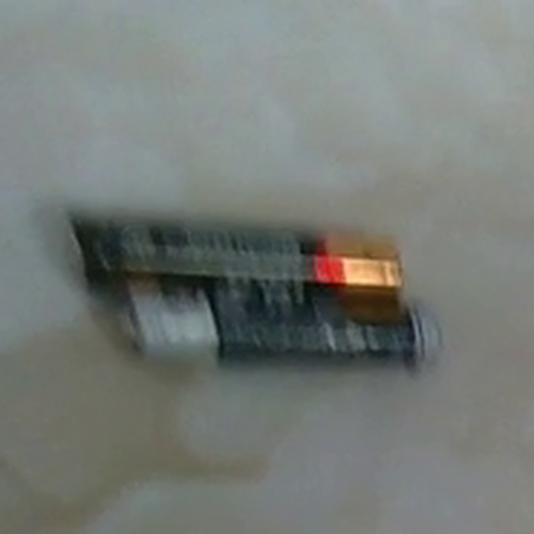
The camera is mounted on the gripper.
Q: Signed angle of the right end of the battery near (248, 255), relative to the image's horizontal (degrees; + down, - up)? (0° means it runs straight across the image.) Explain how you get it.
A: Ends: right (401, 267); left (74, 241)
Result: 4
